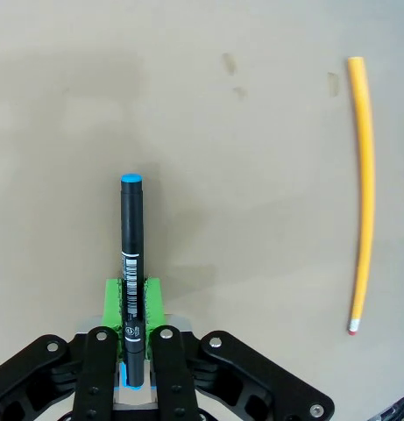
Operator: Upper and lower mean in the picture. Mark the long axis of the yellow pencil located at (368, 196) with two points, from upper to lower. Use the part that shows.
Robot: (354, 57) and (352, 334)
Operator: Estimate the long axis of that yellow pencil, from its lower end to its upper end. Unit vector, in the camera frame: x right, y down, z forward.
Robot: x=-0.20, y=-0.89, z=-0.40
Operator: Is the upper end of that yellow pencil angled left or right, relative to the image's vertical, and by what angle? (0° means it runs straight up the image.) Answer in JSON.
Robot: {"direction": "none", "degrees": 0}
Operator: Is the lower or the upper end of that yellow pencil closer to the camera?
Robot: upper
